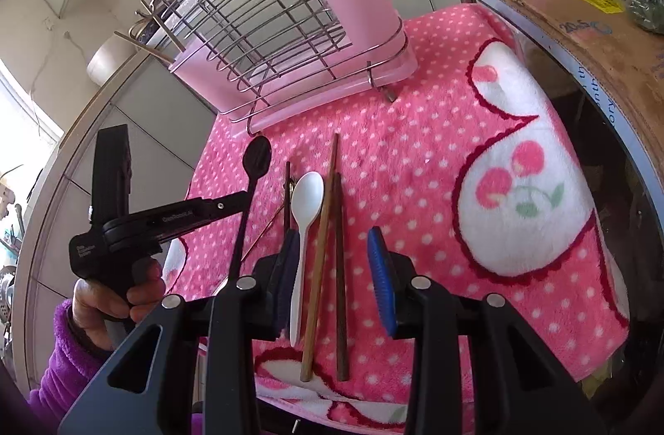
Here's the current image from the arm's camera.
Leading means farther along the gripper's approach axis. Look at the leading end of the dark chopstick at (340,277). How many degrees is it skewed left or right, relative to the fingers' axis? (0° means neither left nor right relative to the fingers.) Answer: 1° left.
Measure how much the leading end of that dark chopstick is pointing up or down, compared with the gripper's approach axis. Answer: 35° up.
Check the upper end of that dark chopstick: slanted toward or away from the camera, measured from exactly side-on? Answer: Away.
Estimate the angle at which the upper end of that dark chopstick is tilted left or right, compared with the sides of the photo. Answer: 2° left.
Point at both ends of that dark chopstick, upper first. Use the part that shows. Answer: (337,172) and (342,380)
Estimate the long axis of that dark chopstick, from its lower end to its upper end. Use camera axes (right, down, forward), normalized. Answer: (-0.01, -0.86, 0.50)
